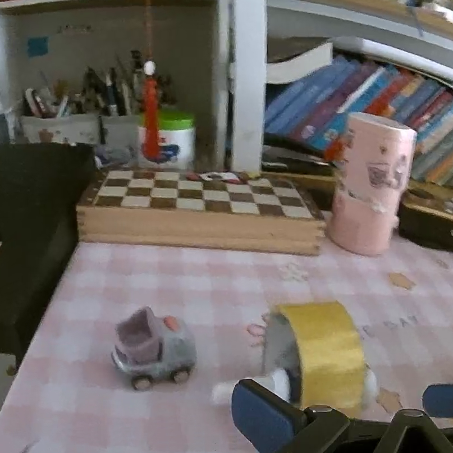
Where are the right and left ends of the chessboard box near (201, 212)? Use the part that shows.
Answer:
(325, 222) and (77, 207)
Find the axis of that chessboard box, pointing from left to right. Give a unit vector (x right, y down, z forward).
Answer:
[1.00, 0.06, 0.08]
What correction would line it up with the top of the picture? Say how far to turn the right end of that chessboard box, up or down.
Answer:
Turn it up by 4°
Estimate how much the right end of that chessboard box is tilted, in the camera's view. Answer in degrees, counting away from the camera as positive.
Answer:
1
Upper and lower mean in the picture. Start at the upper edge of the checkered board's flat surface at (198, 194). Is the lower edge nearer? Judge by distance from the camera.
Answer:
Yes
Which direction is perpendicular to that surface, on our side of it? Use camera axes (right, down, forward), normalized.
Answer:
[0.10, -0.89, -0.44]
